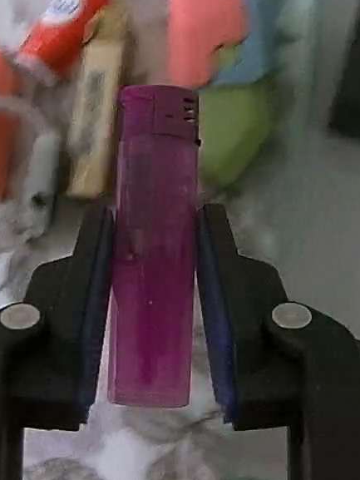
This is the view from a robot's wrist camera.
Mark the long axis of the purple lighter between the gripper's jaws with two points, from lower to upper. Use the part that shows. column 151, row 406 and column 156, row 85
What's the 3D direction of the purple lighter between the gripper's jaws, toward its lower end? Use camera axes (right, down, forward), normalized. (-0.01, 1.00, 0.01)
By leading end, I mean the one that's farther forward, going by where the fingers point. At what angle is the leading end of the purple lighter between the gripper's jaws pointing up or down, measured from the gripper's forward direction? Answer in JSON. {"direction": "up", "degrees": 58}
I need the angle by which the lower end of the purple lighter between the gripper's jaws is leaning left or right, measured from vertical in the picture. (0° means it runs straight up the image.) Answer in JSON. {"direction": "left", "degrees": 1}
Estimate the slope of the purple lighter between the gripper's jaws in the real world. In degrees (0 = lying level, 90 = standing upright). 8°
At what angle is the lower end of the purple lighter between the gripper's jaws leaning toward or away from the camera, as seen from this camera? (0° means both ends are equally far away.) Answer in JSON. {"direction": "away", "degrees": 1}
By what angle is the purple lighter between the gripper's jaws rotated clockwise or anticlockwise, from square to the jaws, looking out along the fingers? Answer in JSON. {"direction": "clockwise", "degrees": 1}
